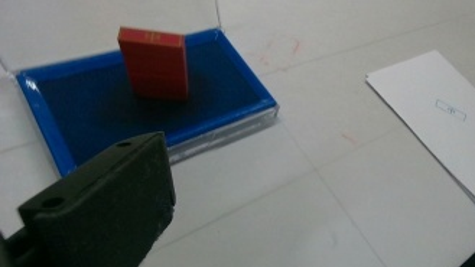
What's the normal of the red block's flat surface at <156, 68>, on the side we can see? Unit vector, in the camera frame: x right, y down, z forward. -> [-0.08, 0.79, -0.61]
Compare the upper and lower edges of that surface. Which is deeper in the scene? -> The lower edge.
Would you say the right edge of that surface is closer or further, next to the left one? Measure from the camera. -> Closer.
